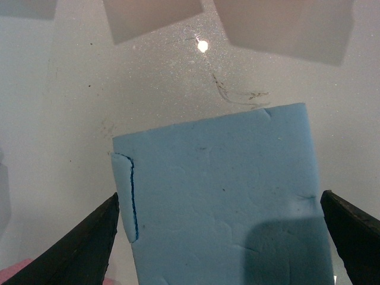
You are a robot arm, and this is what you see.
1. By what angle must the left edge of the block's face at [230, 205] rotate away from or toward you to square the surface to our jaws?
Turn it toward me by 5 degrees
